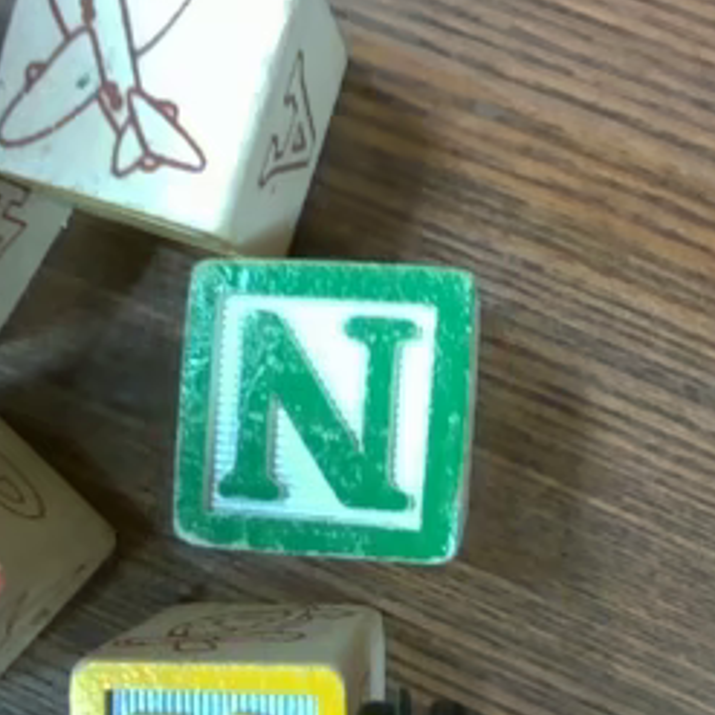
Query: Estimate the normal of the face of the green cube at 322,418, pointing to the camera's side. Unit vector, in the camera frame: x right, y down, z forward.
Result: x=-0.16, y=-0.05, z=-0.99
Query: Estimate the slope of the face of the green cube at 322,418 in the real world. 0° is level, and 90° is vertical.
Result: 0 degrees
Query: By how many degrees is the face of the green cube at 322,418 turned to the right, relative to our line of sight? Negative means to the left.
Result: -11
